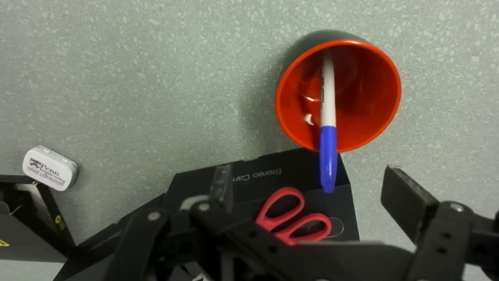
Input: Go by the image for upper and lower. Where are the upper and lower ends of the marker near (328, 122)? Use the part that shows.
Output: (327, 50) and (328, 192)
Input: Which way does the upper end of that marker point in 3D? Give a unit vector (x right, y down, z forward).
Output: [0.08, -0.95, 0.30]
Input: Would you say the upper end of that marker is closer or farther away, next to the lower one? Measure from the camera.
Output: farther away
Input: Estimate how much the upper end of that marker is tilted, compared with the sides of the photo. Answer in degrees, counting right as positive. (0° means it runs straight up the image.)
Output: 0
